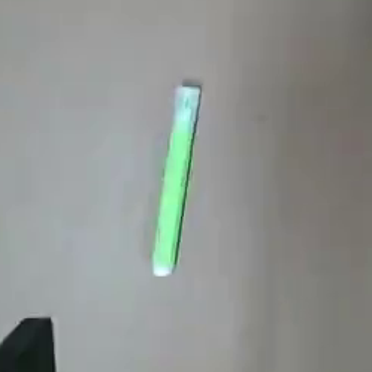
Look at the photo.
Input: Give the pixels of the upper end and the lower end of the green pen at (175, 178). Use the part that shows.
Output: (189, 83) and (161, 276)
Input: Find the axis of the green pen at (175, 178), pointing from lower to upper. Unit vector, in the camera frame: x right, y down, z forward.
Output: (0.14, -0.97, -0.22)
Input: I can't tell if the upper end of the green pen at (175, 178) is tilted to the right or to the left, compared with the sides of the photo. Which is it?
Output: To the right.
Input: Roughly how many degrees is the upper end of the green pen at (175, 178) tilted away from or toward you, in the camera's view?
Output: 12 deg toward me.
